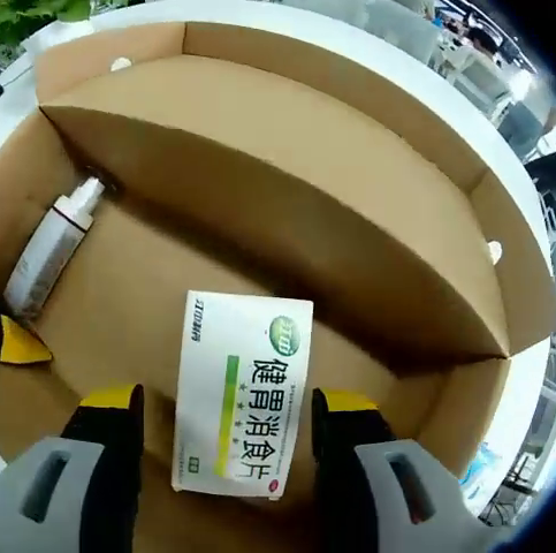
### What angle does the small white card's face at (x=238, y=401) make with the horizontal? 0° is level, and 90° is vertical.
0 degrees

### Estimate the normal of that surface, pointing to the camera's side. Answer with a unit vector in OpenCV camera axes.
[0.16, -0.22, -0.96]

